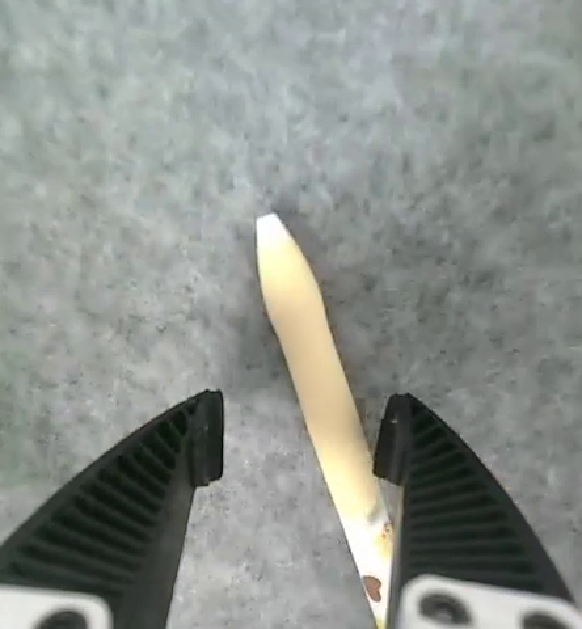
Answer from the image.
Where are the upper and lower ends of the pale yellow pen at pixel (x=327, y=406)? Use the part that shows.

(x=269, y=214) and (x=394, y=625)

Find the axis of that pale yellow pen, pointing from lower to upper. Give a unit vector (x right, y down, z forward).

(-0.28, -0.92, -0.27)

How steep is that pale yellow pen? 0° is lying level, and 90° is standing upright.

2°

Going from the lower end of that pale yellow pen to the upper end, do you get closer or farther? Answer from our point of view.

closer

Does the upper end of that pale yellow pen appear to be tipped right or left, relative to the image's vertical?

left

